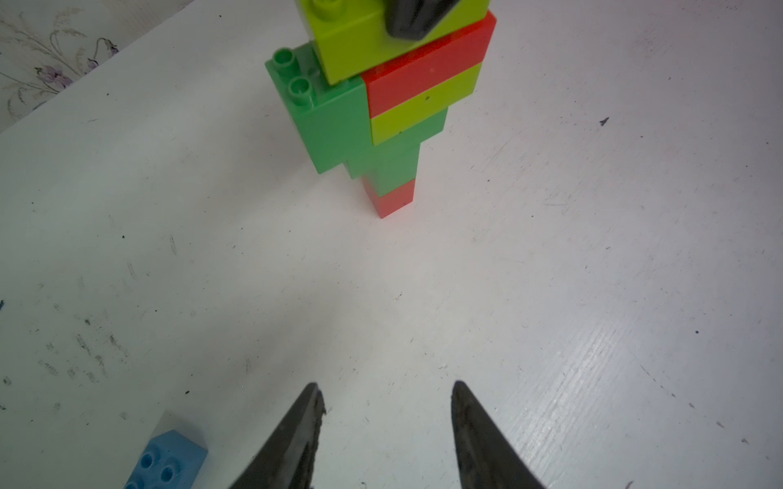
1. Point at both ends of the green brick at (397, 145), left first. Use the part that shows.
(348, 172) and (449, 115)
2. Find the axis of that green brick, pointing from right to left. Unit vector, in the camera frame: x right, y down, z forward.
x=-0.88, y=0.48, z=-0.05
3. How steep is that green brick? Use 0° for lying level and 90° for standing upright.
5 degrees
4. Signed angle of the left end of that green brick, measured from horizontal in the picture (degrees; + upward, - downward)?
-29
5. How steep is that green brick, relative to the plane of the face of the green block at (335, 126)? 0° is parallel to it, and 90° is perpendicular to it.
1 degree
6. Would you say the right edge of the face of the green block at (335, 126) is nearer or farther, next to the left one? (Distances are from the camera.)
farther
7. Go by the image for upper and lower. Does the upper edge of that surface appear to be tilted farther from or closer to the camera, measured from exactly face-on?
closer to the camera
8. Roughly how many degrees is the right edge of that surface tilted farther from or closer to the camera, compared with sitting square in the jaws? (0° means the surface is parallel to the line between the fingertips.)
28 degrees farther from the camera
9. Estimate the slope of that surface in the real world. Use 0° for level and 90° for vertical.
87 degrees
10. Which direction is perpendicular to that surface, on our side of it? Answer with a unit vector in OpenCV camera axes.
x=0.48, y=0.82, z=-0.31
